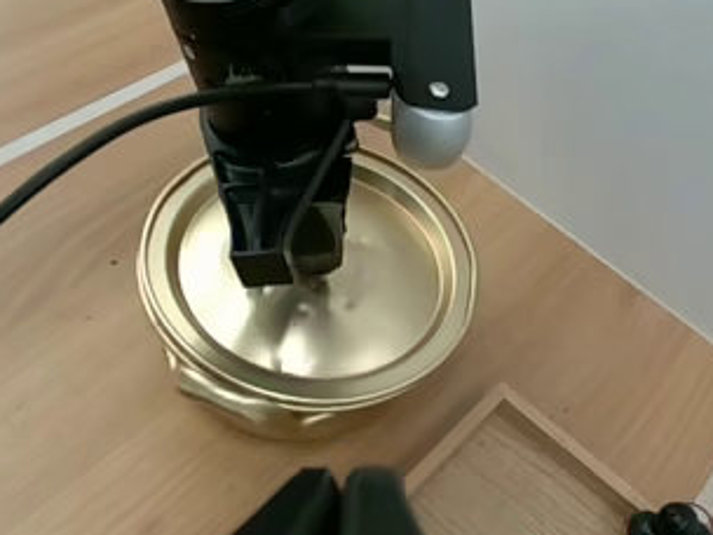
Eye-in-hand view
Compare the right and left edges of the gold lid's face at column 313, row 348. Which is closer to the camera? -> left
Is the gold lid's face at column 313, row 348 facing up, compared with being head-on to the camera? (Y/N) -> Y
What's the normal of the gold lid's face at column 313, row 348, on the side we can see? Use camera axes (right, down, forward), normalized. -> (0.16, -0.62, -0.76)
